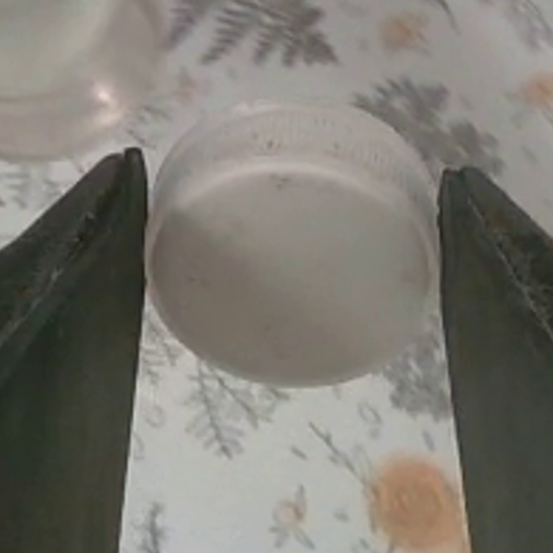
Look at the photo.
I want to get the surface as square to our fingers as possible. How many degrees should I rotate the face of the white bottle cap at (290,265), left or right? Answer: 0°.
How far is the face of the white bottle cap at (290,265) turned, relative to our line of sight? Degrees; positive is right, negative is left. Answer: -2
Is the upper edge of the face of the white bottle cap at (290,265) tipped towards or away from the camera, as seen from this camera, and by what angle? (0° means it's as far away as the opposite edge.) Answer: Towards by 42°.
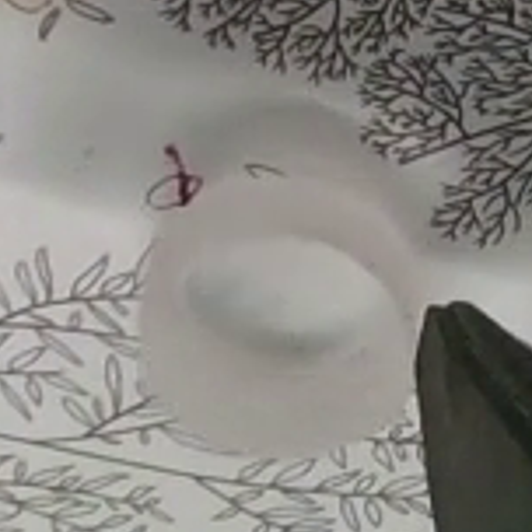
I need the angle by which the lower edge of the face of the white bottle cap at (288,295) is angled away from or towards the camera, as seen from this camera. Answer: Away by 40°.
